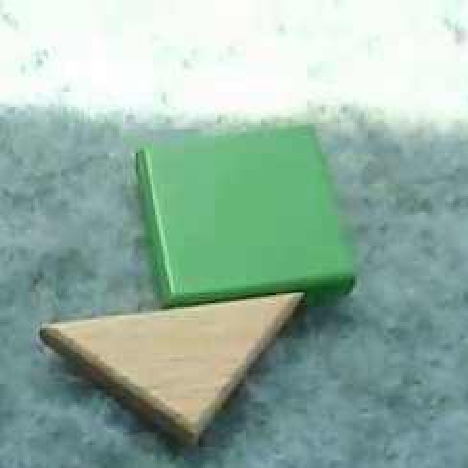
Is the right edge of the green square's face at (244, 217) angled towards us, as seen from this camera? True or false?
false
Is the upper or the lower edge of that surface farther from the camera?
the upper edge
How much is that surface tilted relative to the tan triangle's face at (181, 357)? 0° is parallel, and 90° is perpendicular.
2 deg
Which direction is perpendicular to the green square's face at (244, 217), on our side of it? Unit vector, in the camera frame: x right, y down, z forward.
x=0.11, y=-0.52, z=-0.85
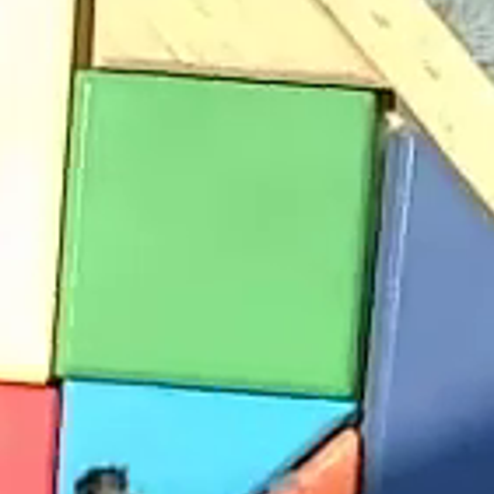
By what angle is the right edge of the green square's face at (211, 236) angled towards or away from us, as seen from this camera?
away from us by 6 deg
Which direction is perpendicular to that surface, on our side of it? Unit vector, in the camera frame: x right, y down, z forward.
x=0.13, y=0.02, z=-0.99
